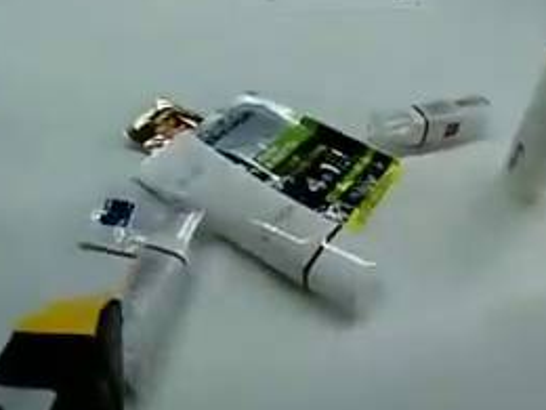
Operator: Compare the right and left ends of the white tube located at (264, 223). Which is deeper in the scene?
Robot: left
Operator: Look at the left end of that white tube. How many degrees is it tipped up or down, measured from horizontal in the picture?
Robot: up by 35 degrees
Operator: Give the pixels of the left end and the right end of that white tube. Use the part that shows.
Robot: (158, 141) and (377, 296)
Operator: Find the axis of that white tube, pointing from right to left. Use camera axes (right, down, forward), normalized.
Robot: (-0.73, -0.48, 0.49)
